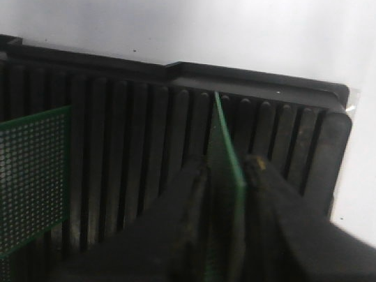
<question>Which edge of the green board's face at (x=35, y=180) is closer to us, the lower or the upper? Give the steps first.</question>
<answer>Normal (right, down, forward): [0.84, 0.29, -0.46]
Result: the upper edge</answer>
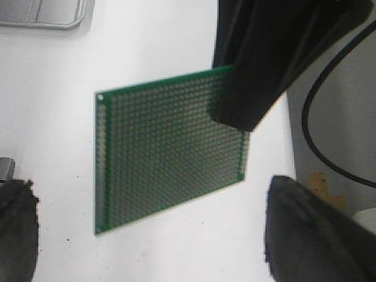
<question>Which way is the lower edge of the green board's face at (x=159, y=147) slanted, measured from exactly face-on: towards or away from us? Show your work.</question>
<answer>Normal (right, down, forward): [0.62, 0.31, -0.72]
Result: away from us</answer>
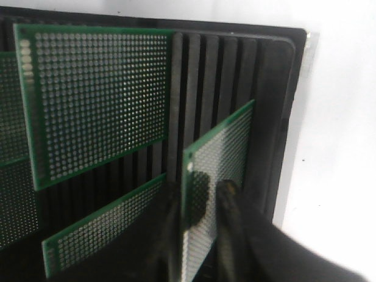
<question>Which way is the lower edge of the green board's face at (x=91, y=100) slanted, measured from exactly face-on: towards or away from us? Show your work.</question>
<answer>Normal (right, down, forward): [0.81, 0.25, -0.53]
Result: away from us</answer>
